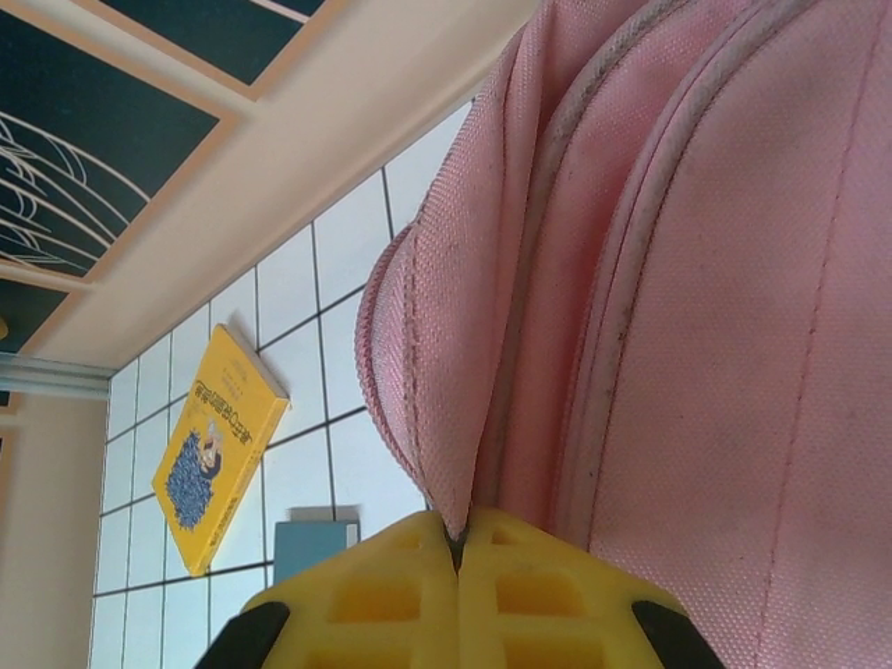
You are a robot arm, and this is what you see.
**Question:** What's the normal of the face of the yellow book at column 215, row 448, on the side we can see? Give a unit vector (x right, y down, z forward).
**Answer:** (-0.63, -0.17, -0.76)

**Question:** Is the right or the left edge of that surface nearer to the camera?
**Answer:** Right.

